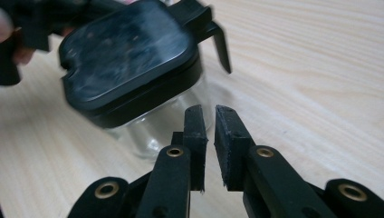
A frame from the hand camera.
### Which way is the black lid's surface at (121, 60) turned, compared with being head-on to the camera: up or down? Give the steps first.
Normal (right, down, forward): x=-0.15, y=-0.49, z=-0.86
Result: up

